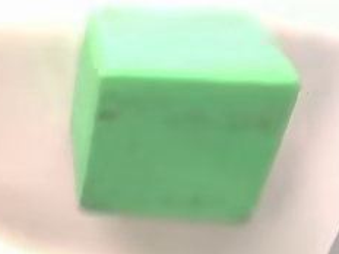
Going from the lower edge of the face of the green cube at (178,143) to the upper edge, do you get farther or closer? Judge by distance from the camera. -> closer
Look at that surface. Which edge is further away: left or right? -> right
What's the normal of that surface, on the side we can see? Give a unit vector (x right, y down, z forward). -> (0.18, 0.55, -0.82)
